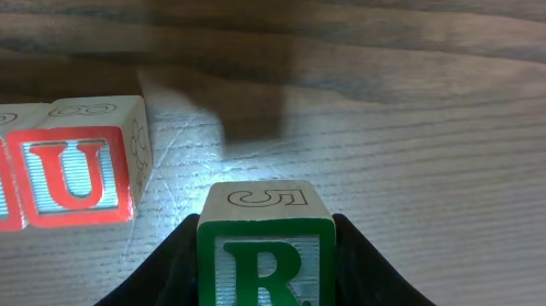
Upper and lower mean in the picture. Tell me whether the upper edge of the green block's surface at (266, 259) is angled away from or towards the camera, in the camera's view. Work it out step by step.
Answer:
Normal (right, down, forward): x=0.06, y=0.17, z=-0.98
Result: Towards.
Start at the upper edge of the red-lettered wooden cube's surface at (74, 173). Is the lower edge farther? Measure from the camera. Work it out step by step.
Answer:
Normal (right, down, forward): x=0.15, y=0.41, z=-0.90
Result: Yes.
